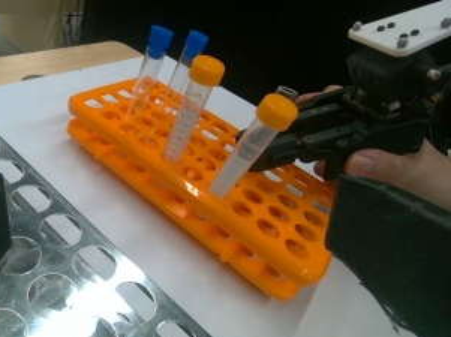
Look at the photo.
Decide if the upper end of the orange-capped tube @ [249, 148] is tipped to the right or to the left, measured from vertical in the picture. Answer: Right.
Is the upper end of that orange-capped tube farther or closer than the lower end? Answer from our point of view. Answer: Closer.
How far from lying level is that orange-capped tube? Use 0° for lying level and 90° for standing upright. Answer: 79°.
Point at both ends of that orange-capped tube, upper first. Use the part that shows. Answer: [287, 97] and [214, 195]
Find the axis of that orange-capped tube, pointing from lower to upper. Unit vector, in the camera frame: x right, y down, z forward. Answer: x=0.44, y=-0.63, z=-0.63
